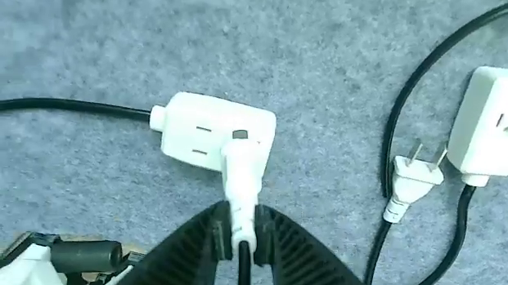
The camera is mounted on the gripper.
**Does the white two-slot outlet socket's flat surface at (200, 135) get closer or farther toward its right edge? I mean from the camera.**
Closer.

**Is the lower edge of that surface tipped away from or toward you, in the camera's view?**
Away.

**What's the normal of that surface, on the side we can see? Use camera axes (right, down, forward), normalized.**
(-0.08, 0.42, -0.91)

